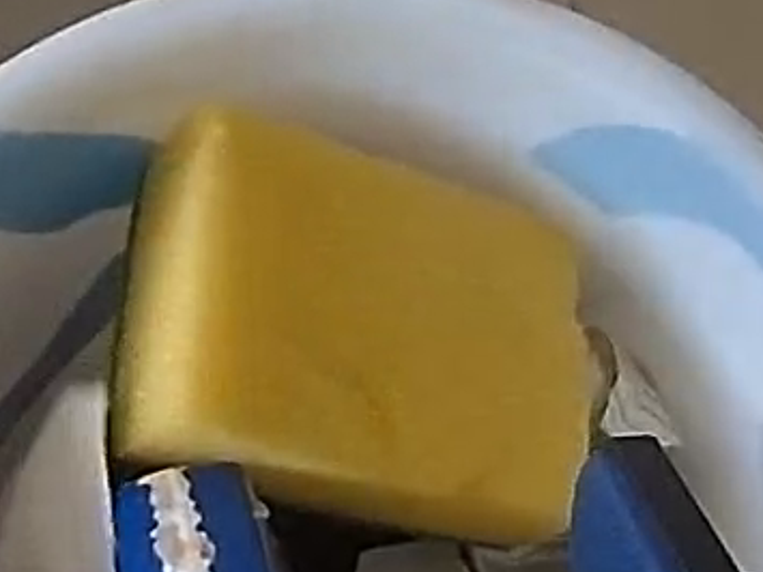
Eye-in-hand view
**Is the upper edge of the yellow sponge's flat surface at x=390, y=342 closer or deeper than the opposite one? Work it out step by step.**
Normal (right, down, forward): [0.54, -0.26, -0.80]
Result: Deeper.

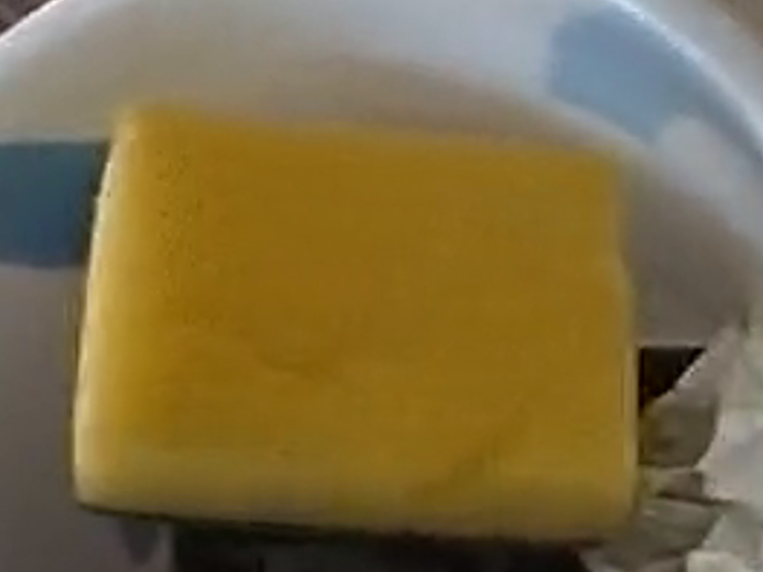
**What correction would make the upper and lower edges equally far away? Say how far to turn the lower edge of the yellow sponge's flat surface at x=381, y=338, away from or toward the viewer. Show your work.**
Normal (right, down, forward): [0.08, -0.41, -0.91]
Result: Turn it away from the viewer by 23°.

